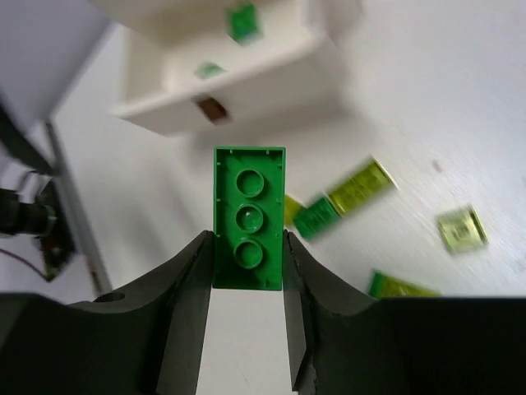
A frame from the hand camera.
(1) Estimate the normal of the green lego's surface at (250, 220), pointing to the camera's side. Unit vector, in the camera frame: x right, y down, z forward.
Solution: (-0.05, -0.03, -1.00)
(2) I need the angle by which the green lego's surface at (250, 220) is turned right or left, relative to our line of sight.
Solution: left by 5°
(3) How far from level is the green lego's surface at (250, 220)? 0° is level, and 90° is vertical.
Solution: 30°
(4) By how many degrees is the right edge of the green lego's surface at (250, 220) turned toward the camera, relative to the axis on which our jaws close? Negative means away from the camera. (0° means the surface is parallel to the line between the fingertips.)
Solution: 3
